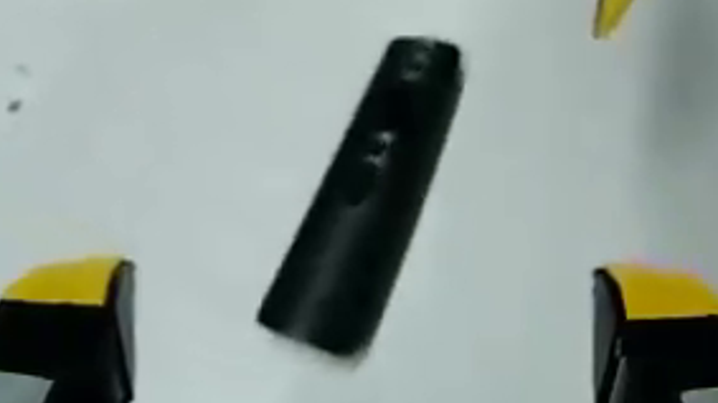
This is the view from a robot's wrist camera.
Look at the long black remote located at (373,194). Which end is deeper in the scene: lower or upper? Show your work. Ends: upper (430,38); lower (312,347)
Axis, lower to upper (right, down, forward): x=0.33, y=-0.85, z=0.40
Result: the upper end
